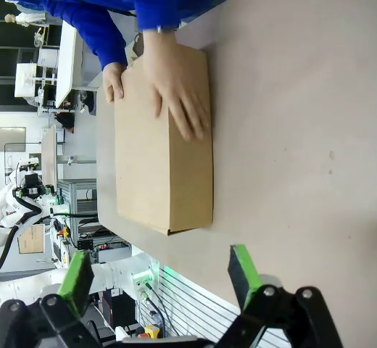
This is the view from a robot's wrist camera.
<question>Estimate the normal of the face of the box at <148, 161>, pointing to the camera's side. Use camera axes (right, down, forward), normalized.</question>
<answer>x=-0.79, y=0.01, z=-0.61</answer>
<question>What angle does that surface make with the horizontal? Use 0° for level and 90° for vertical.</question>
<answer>2°</answer>
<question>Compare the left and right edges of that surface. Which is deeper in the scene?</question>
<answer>left</answer>
